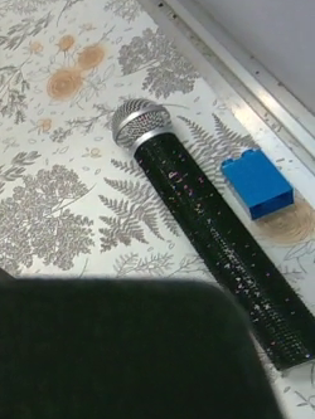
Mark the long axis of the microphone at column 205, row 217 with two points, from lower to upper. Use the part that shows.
column 313, row 359 and column 121, row 104

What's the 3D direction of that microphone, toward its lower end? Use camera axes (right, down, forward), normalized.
(0.49, 0.80, -0.34)

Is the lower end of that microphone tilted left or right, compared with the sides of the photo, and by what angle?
right by 37°

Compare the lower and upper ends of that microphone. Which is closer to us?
lower

